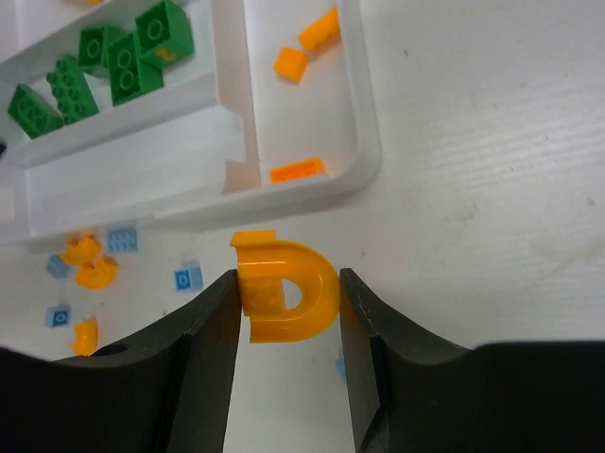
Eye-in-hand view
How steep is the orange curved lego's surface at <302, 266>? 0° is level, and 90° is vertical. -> 27 deg
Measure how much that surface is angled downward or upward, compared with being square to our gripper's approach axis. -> 43 deg up
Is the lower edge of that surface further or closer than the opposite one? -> further
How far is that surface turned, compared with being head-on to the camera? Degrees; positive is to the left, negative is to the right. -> -1
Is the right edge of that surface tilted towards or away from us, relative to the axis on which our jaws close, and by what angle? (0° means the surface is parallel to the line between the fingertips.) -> 2 deg away
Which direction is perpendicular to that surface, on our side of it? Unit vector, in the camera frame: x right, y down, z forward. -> x=0.02, y=0.11, z=-0.99
